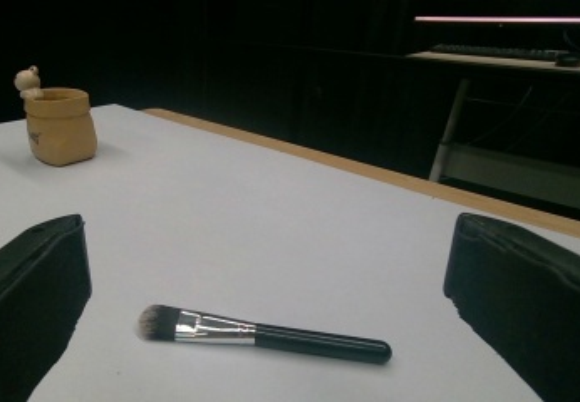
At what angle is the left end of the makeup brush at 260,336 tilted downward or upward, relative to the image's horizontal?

8 degrees up

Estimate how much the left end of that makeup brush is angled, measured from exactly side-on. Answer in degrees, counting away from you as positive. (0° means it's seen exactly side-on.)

3

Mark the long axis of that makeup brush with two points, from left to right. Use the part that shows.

139,319 and 391,353

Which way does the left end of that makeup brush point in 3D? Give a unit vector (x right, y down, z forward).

[-1.00, -0.08, 0.00]

